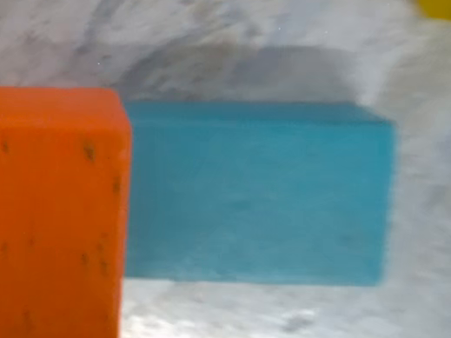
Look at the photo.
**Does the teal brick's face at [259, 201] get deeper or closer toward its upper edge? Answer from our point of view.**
Closer

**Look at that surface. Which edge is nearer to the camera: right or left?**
The left edge

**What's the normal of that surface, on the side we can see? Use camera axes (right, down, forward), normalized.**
[0.26, 0.38, -0.89]

